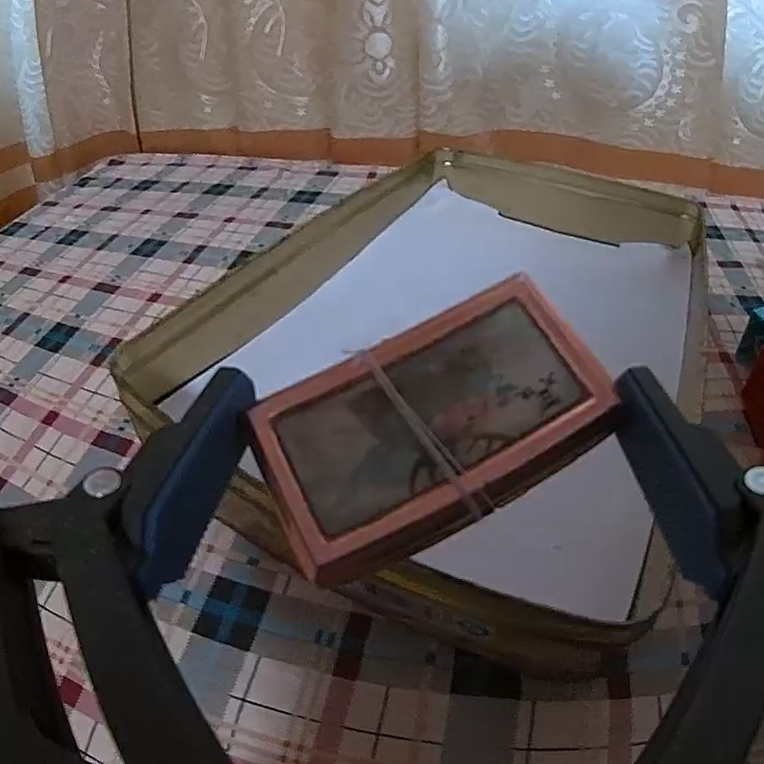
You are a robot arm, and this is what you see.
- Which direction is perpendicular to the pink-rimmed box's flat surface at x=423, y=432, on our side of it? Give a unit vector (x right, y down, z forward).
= [-0.10, -0.39, -0.92]
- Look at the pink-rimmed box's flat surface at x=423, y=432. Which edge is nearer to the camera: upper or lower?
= the lower edge
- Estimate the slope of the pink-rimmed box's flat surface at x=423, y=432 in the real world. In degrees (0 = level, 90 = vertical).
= 24°
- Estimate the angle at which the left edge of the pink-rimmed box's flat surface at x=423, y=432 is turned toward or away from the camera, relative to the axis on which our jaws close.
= 2° away from the camera
